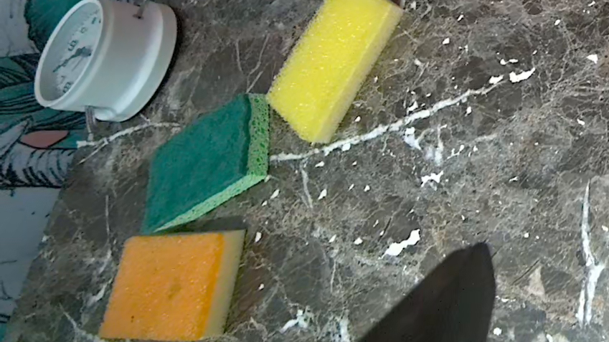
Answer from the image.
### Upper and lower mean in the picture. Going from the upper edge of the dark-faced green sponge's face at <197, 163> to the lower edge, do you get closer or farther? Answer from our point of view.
closer

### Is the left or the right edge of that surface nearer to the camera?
the right edge

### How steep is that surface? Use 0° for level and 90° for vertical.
0°

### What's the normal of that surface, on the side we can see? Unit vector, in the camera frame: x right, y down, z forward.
(-0.82, -0.10, -0.56)

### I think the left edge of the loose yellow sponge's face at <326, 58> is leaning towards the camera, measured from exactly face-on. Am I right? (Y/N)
N

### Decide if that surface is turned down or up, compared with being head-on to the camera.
up

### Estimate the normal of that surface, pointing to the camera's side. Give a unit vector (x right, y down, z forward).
(-0.80, -0.10, -0.59)

